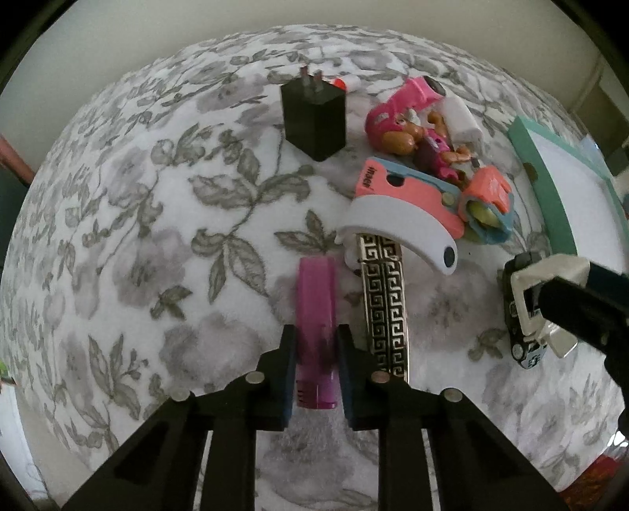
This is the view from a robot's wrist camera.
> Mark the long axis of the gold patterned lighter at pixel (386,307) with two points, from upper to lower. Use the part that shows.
(376,231) and (390,383)
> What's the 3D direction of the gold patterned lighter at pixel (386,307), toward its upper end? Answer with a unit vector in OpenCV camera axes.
x=-0.09, y=-0.98, z=0.18
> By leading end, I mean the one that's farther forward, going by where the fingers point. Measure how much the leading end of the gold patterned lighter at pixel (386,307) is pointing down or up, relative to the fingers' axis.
68° up
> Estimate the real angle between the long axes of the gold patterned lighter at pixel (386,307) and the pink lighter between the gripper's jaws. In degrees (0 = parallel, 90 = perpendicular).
12°
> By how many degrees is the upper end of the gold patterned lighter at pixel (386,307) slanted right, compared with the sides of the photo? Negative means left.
-5
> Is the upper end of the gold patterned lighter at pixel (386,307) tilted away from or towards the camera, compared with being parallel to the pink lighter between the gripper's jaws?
Towards
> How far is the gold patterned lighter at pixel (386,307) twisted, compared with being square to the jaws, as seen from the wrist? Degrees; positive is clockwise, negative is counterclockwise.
-6
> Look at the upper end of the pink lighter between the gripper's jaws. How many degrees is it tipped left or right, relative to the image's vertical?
1° left
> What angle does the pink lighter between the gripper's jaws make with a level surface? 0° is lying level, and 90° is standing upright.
1°
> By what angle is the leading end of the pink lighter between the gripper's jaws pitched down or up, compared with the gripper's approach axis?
57° up
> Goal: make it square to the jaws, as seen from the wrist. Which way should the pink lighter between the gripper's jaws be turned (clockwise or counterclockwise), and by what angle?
Turn it 2° clockwise
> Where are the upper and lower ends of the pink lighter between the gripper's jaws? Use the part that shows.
(314,257) and (317,409)
